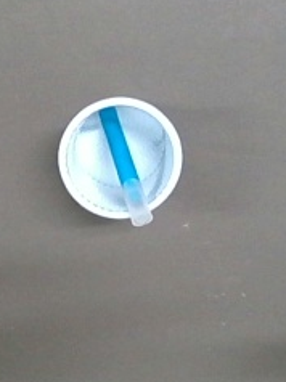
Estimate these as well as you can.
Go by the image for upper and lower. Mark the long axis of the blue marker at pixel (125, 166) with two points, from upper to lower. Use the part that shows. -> (106, 107) and (143, 224)
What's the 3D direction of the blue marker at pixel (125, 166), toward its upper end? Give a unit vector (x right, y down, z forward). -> x=-0.25, y=-0.77, z=0.58
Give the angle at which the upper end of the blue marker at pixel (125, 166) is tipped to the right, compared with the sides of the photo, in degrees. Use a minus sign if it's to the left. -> -18
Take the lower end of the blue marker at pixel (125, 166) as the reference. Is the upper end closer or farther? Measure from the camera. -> Farther
